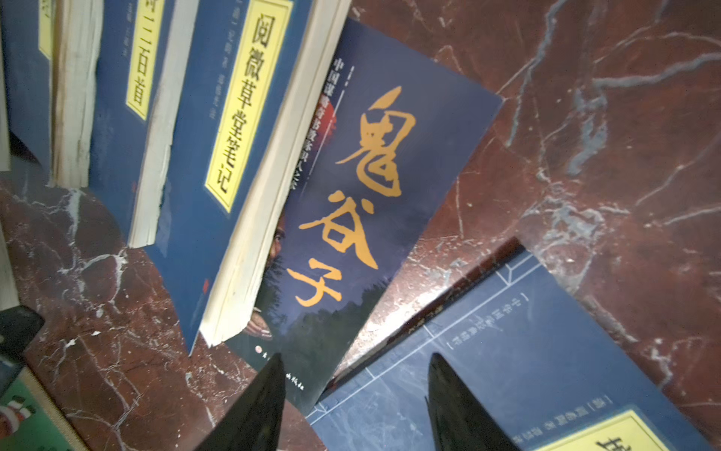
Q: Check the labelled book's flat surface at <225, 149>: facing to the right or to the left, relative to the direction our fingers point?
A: Left
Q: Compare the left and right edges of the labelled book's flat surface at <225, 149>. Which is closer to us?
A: Right
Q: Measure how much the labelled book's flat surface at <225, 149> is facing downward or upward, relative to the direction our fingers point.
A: 24 degrees up
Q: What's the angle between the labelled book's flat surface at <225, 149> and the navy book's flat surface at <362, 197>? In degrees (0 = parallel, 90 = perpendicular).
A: 18 degrees
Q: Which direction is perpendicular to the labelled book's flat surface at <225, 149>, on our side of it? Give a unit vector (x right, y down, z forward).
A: x=-0.51, y=0.04, z=-0.86
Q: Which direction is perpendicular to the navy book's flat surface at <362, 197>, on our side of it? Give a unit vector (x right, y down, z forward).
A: x=-0.27, y=0.22, z=-0.94
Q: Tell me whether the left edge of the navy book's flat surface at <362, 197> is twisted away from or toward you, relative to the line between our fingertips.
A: Away
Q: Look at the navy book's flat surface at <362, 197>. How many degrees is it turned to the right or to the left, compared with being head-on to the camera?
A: 15 degrees left
